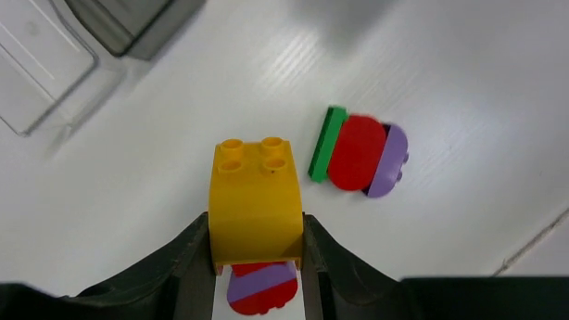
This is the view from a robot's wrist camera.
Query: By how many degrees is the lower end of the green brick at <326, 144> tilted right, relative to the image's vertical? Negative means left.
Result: -17
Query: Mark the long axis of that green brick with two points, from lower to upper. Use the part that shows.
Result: <314, 181> and <337, 106>
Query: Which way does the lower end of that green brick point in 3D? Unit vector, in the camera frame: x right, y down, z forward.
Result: x=-0.29, y=0.96, z=0.04
